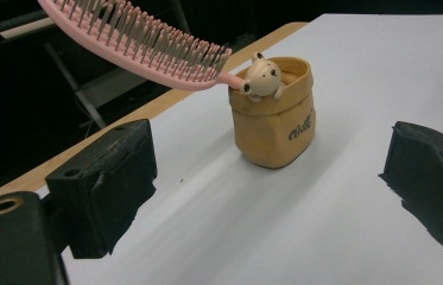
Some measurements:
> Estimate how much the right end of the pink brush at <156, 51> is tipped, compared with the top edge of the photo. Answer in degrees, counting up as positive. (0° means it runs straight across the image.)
-18
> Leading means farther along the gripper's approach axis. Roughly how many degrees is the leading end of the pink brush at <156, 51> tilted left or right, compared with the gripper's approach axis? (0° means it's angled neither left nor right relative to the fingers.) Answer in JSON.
{"direction": "right", "degrees": 54}
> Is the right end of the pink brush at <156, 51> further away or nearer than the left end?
Further away.
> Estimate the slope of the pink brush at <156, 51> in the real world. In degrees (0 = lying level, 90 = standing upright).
39°.
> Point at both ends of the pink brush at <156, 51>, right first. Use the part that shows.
<244, 79> and <37, 12>
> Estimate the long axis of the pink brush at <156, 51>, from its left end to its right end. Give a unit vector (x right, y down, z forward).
(0.84, 0.11, 0.52)
